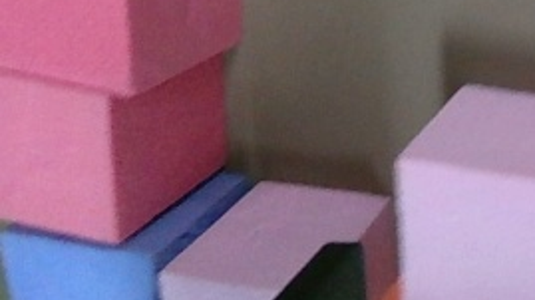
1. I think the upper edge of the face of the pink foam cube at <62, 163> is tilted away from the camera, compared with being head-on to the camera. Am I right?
No.
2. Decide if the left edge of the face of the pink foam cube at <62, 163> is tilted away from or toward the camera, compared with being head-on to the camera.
Away.
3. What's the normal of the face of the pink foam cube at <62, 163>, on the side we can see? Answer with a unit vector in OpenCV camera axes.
(-0.53, 0.43, -0.73)
